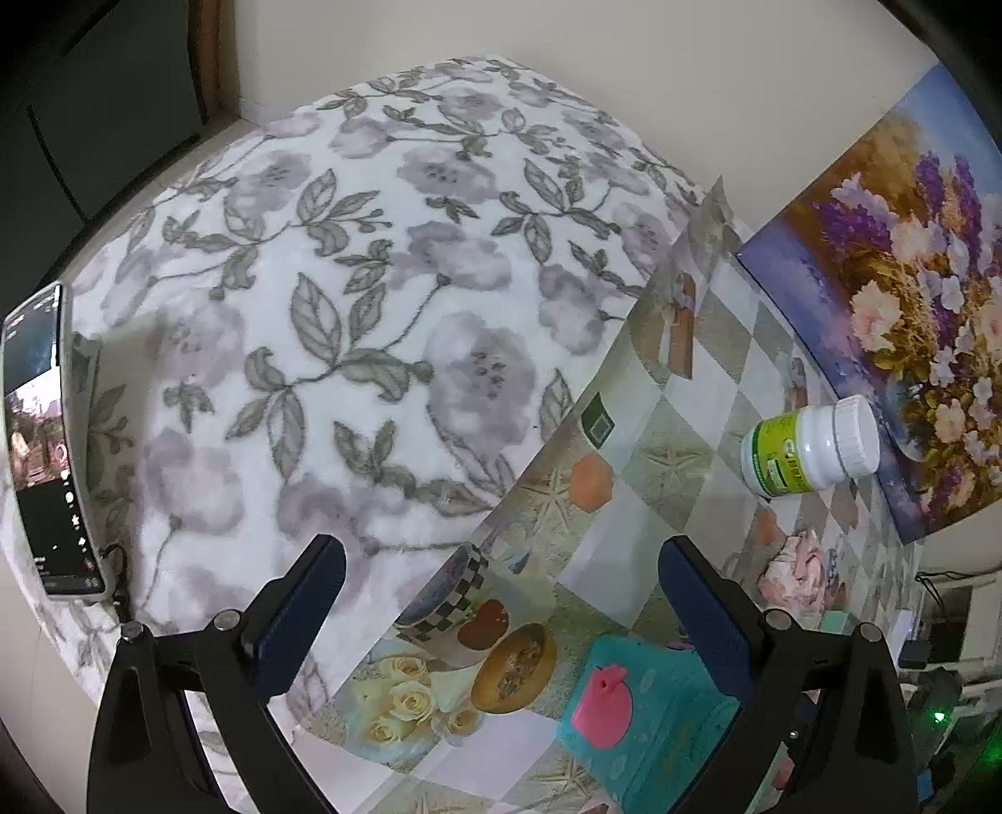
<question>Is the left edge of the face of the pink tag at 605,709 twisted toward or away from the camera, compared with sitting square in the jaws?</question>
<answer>Away from the camera</answer>
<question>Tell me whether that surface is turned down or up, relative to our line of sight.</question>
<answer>Up</answer>
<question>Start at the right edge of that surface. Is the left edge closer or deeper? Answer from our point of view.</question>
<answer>Deeper</answer>
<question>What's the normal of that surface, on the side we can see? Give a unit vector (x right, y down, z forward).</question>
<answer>x=-0.91, y=-0.41, z=-0.10</answer>
